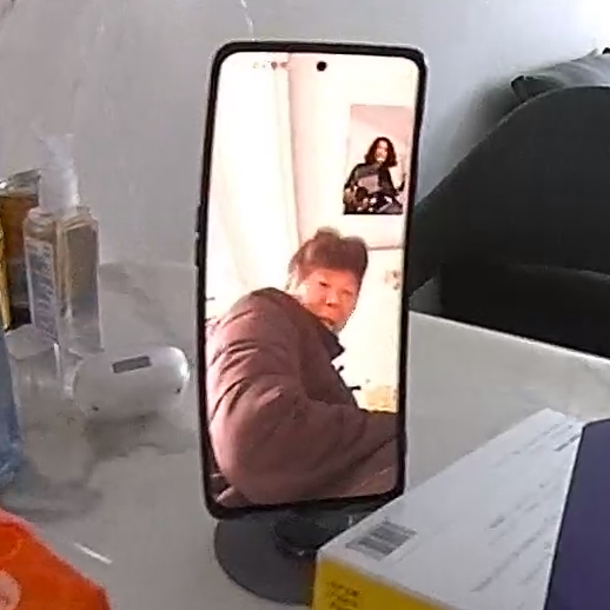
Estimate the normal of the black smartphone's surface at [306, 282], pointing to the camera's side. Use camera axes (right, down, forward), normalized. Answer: [0.13, 0.10, -0.99]
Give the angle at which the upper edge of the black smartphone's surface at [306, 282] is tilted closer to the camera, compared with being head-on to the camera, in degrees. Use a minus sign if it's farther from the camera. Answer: 4
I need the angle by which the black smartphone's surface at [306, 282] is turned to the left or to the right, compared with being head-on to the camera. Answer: to the right by 7°
